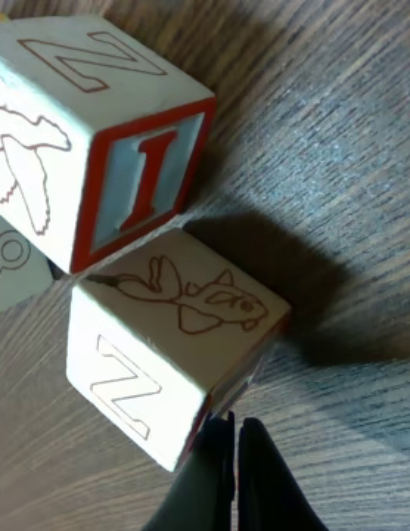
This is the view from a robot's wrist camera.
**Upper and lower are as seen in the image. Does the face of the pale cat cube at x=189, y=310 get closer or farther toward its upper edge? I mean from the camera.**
Farther.

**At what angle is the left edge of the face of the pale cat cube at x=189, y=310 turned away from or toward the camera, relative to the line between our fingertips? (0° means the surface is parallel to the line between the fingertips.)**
16 degrees toward the camera.

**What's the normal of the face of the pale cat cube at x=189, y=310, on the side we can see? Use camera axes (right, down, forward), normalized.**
x=0.23, y=-0.72, z=-0.65

